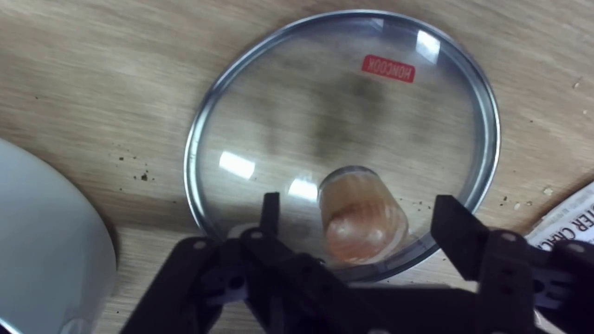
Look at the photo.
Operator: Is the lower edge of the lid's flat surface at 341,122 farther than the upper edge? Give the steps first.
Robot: Normal (right, down, forward): (0.11, 0.47, -0.88)
Result: Yes.
